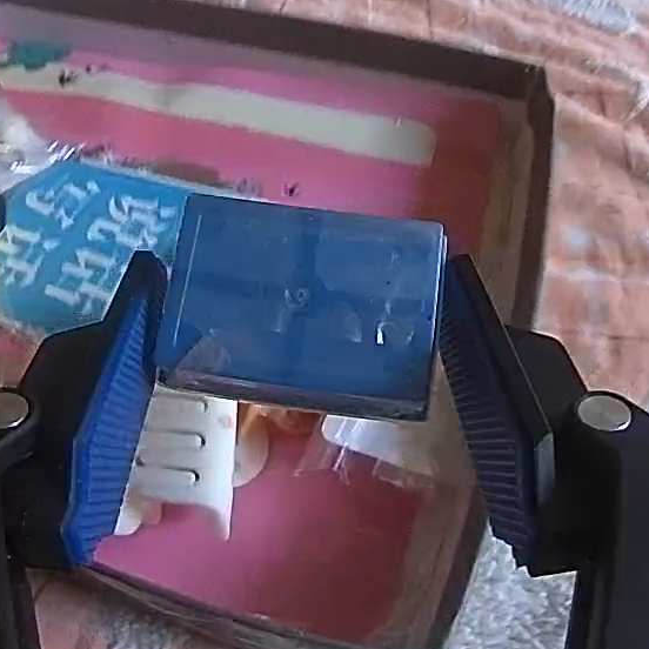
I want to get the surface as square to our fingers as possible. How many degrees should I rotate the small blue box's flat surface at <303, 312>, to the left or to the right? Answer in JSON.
{"turn": "right", "degrees": 3}
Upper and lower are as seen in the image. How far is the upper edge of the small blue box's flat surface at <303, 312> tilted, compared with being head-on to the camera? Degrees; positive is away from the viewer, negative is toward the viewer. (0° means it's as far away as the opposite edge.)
12
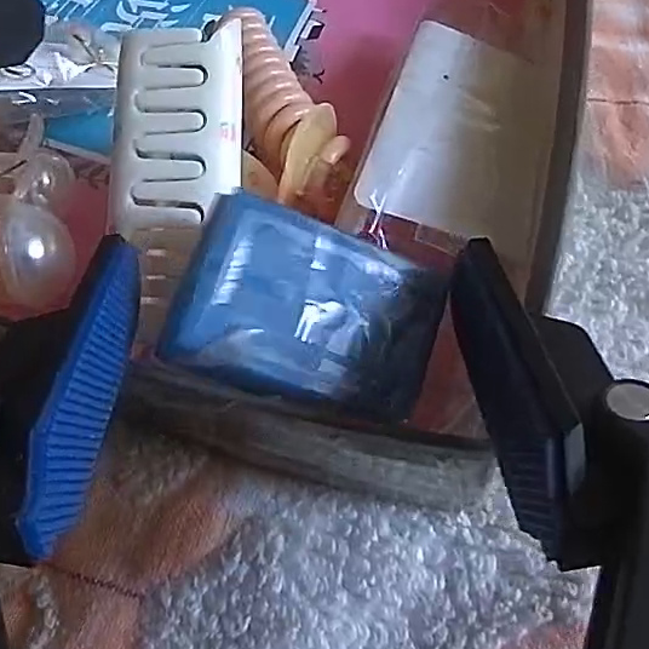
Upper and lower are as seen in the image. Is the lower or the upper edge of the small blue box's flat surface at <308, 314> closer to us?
lower
